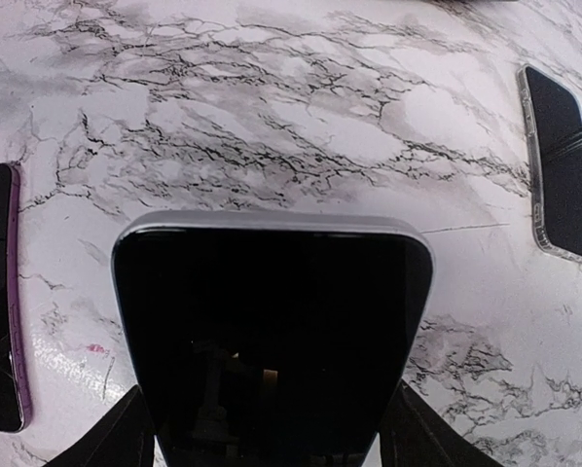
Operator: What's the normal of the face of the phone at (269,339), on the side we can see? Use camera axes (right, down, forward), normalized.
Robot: x=0.09, y=0.37, z=-0.92
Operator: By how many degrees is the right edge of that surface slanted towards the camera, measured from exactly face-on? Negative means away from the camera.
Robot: -2
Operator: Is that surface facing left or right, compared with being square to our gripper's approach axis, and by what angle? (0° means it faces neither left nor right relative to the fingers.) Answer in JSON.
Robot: {"direction": "none", "degrees": 0}
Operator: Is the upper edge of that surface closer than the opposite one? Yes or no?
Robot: Yes.
